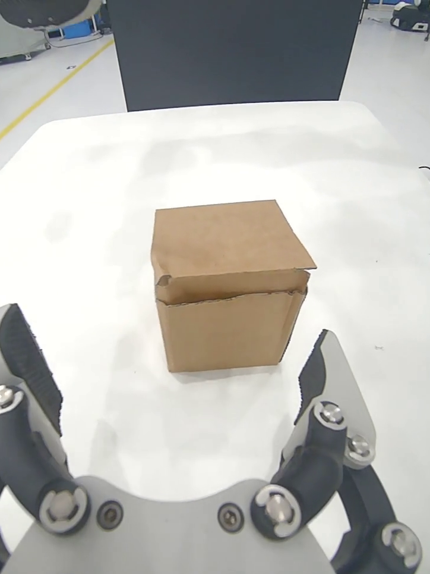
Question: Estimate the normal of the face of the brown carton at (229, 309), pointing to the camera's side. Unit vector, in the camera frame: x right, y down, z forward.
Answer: [0.14, 0.68, -0.72]

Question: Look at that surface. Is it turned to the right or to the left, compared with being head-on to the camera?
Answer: right

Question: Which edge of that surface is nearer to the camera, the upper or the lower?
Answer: upper

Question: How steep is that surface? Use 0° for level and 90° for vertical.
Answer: 85 degrees

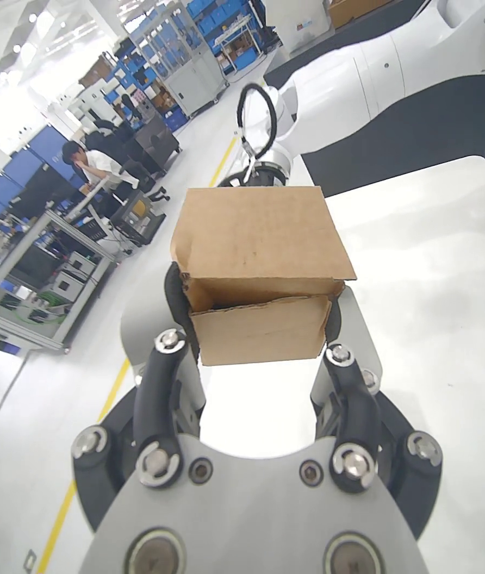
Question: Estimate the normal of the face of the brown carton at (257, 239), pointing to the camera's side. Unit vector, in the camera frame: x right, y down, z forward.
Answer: [-0.04, -0.67, -0.74]

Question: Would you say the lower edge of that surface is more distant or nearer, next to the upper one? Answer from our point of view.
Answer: nearer

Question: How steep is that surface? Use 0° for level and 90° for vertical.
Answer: 32 degrees

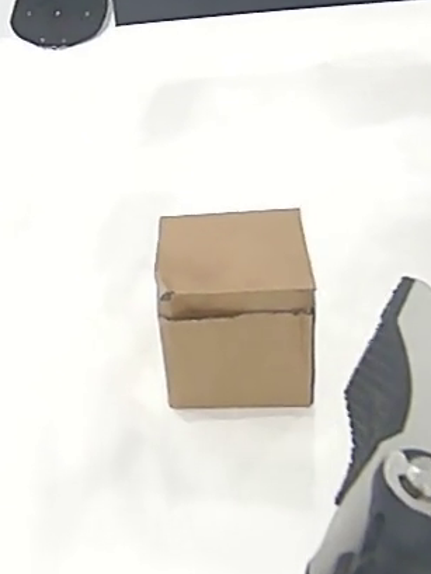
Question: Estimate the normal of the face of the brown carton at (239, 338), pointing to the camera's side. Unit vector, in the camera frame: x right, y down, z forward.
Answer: [0.02, 0.67, -0.74]

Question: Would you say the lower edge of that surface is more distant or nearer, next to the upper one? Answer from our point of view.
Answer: more distant

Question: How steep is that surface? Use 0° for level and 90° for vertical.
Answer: 86 degrees

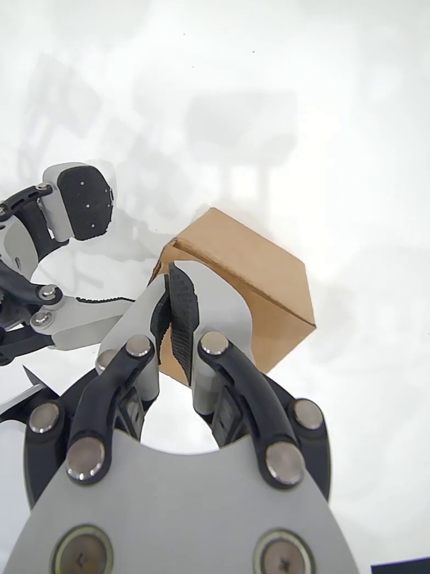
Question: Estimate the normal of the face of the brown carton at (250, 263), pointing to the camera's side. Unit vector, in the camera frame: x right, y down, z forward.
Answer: [0.49, -0.72, -0.50]

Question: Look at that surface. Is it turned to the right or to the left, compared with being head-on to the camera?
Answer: right

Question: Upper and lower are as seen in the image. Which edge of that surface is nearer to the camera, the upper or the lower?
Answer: lower

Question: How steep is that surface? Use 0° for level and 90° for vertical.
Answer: 90 degrees

